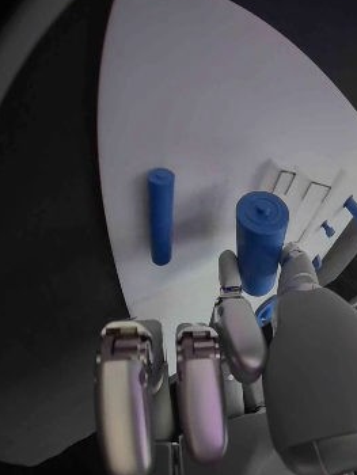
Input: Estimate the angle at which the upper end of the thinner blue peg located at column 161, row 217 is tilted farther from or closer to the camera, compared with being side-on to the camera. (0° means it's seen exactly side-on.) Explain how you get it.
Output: Ends: upper column 161, row 168; lower column 162, row 265
Axis, lower to upper (right, down, forward): [0.03, -0.75, -0.66]
Result: 38 degrees closer.
